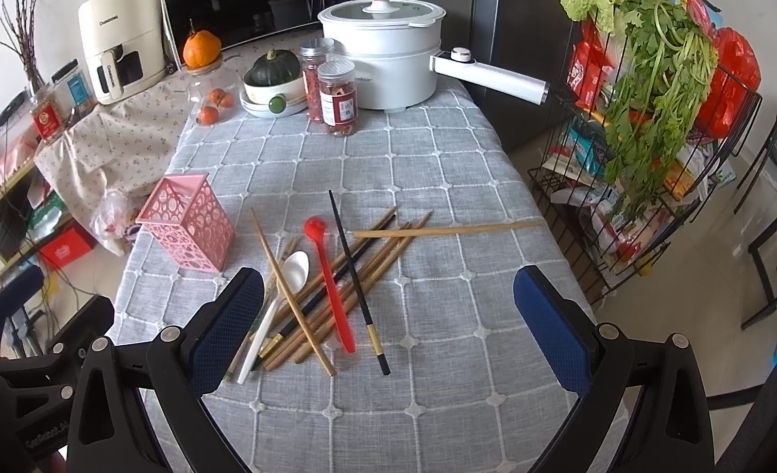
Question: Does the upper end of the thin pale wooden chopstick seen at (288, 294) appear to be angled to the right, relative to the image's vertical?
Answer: no

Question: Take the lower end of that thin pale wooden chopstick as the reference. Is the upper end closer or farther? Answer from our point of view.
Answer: farther

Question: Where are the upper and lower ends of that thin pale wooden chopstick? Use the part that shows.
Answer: (250, 208) and (334, 375)

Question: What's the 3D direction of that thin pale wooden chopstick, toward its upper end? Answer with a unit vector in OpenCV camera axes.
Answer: [-0.56, -0.67, 0.49]

